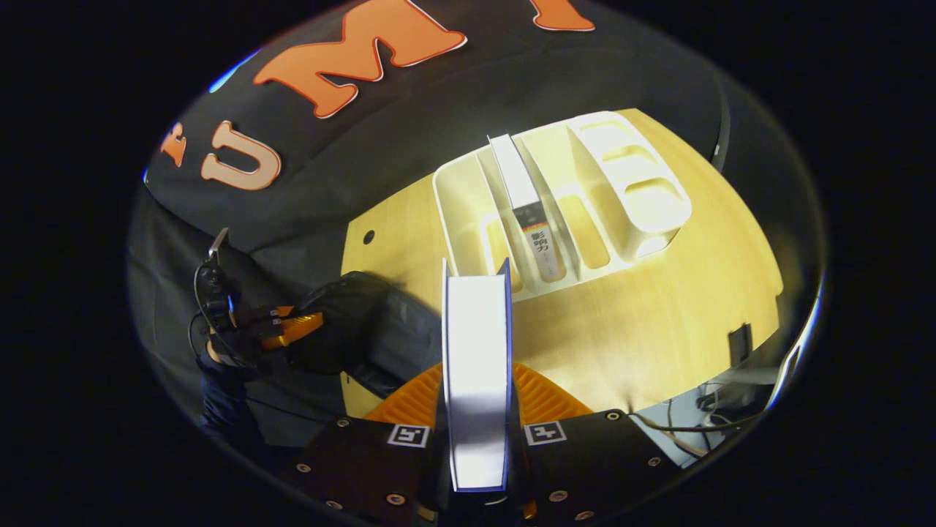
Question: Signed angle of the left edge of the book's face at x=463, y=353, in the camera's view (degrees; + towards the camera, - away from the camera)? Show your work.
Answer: Normal (right, down, forward): [-0.08, -0.31, -0.95]
Result: -6

